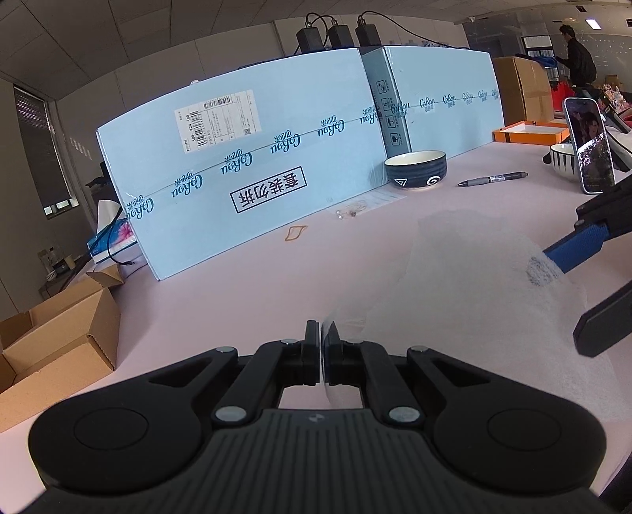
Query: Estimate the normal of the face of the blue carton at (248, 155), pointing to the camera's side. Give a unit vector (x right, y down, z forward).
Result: (0.39, 0.31, -0.87)
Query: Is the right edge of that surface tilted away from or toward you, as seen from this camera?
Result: Away.
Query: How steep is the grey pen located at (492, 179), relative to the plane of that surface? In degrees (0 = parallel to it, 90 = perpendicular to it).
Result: 32 degrees.
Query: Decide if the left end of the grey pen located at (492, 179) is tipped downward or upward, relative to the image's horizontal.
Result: Down.
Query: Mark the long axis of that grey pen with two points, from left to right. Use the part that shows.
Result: (457, 185) and (527, 174)
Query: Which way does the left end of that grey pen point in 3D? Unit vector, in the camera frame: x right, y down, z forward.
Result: (-0.95, 0.18, 0.26)
